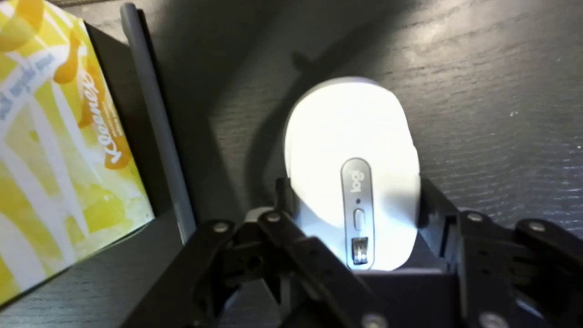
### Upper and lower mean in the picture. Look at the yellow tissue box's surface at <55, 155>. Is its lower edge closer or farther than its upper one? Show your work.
Normal (right, down, forward): [0.95, -0.30, -0.05]
Result: closer

